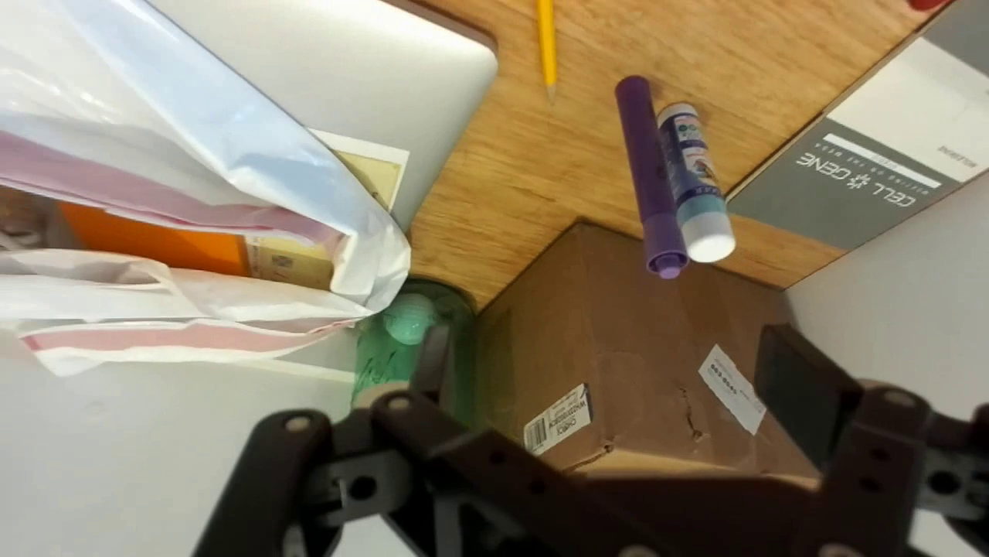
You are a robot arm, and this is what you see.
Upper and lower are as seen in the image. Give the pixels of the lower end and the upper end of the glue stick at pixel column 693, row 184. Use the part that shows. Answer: column 715, row 261 and column 671, row 105
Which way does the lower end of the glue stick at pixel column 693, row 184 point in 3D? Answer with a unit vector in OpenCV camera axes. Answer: x=0.05, y=0.86, z=-0.50
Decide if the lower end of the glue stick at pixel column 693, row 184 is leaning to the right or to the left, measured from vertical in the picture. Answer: to the right
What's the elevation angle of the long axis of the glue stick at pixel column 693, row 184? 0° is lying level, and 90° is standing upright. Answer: 85°
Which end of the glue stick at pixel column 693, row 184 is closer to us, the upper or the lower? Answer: the lower end
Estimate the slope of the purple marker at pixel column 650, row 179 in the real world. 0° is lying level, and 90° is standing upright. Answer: 88°
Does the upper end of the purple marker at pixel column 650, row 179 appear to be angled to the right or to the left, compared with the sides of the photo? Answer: to the left
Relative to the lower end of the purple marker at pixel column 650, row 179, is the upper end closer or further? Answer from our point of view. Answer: further
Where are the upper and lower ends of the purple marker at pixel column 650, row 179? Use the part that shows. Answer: column 628, row 77 and column 671, row 278
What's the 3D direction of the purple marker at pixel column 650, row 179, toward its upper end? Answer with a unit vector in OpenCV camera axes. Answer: x=-0.01, y=-0.85, z=0.53
